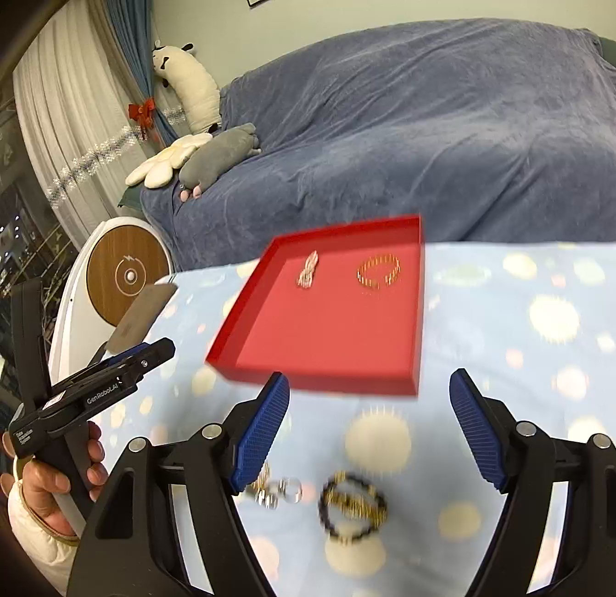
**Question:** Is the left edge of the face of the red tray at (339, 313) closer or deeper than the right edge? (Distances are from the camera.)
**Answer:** deeper

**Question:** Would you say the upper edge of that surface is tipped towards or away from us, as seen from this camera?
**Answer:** away

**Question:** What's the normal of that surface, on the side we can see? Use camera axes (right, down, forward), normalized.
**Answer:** (-0.40, -0.66, -0.64)

